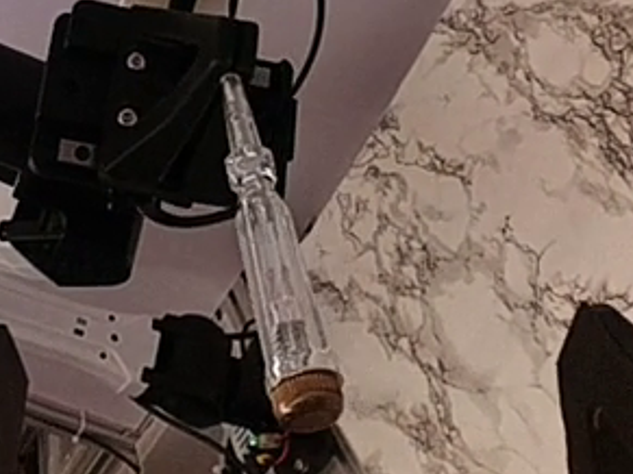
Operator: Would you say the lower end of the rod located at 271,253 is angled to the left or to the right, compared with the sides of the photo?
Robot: to the right
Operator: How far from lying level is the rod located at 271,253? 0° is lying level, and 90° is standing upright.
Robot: 5 degrees
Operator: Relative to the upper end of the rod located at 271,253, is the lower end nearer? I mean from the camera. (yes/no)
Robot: yes
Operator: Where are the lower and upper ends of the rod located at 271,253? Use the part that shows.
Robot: 318,432 and 227,74
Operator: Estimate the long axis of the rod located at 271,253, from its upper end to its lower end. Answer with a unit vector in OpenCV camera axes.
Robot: x=0.22, y=0.69, z=-0.69
